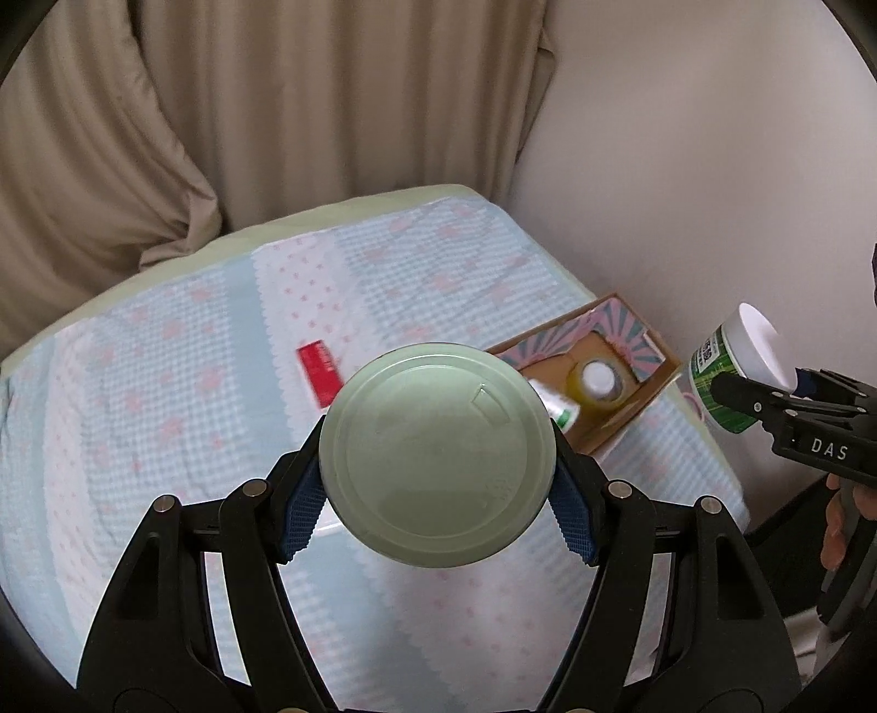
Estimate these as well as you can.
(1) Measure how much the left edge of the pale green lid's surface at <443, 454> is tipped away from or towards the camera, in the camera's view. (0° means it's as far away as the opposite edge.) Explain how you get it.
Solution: Normal (right, down, forward): [0.01, -0.37, -0.93]
Result: 1° towards.
